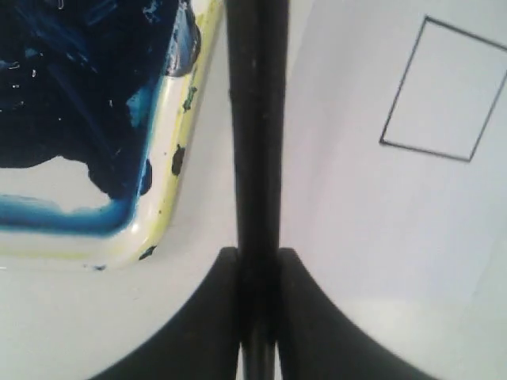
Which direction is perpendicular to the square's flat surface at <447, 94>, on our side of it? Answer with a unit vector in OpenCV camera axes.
x=0.35, y=0.33, z=-0.88
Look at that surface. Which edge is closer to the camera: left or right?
The left edge
